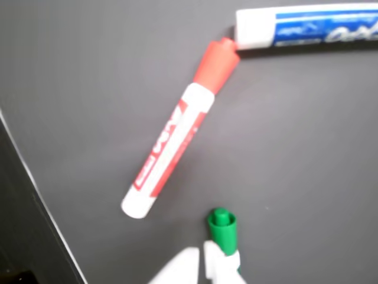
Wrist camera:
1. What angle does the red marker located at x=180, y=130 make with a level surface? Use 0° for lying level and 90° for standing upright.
4°
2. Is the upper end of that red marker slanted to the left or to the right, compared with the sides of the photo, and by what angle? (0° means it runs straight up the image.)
29° right
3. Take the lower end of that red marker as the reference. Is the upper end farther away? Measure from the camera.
Nope
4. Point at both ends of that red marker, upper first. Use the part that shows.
x=230, y=39 and x=131, y=216
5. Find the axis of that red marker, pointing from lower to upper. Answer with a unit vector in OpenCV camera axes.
x=0.49, y=-0.86, z=-0.15
